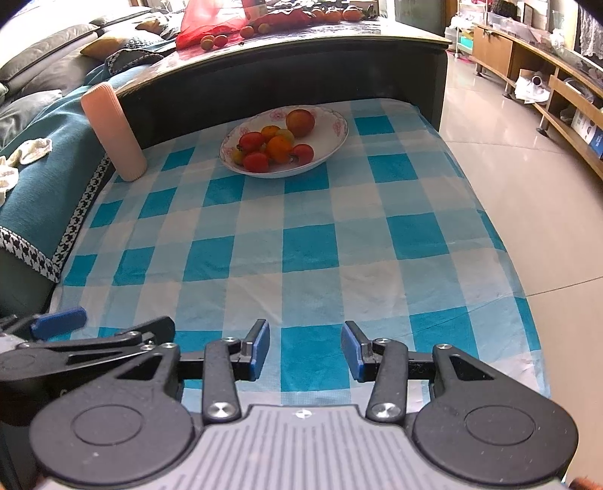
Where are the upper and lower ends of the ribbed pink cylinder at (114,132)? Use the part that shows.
(92,87) and (139,177)
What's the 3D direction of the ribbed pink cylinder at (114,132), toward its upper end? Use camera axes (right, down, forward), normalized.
x=-0.10, y=-0.61, z=-0.79
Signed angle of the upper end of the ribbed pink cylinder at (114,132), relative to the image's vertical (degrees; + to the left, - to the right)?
27
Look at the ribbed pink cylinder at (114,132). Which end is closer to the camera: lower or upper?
Upper
